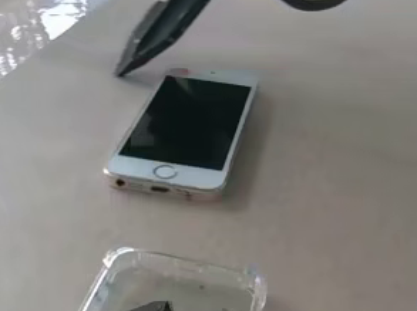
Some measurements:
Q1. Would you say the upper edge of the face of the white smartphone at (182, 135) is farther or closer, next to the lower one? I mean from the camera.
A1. Farther

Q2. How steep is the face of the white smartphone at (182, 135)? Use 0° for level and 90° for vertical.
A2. 2 deg

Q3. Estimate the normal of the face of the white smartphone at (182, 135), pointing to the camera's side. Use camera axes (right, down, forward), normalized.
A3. (0.00, -0.84, -0.55)

